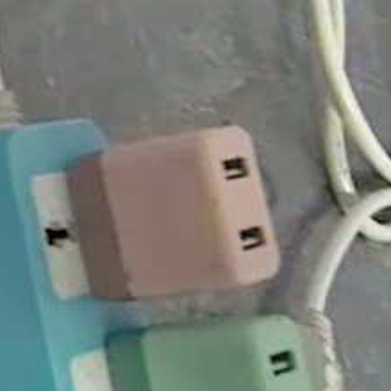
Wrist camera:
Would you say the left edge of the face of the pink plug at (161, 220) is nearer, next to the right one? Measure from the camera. No
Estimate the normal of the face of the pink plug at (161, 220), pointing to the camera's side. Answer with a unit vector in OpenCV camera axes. (-0.48, 0.13, -0.87)
